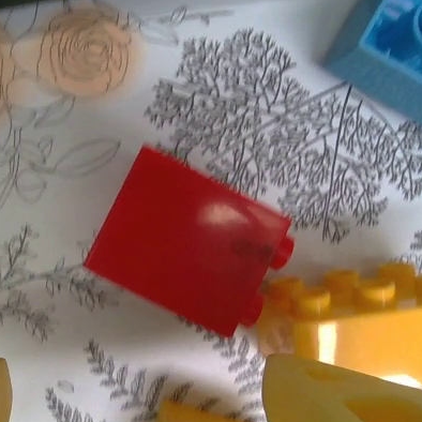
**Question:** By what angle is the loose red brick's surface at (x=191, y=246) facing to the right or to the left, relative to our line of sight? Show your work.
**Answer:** Normal (right, down, forward): [0.18, 0.01, -0.98]
Result: To the right by 8°

